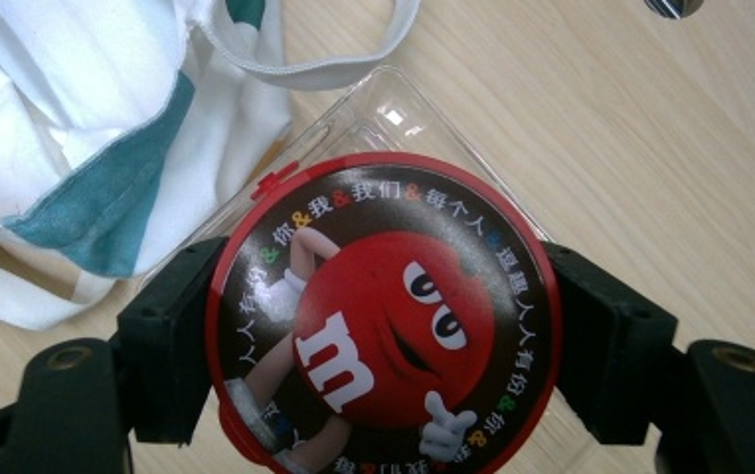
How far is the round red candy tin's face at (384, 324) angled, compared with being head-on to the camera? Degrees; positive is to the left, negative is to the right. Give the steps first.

Normal (right, down, forward): [0.10, -0.01, -1.00]
Result: -7

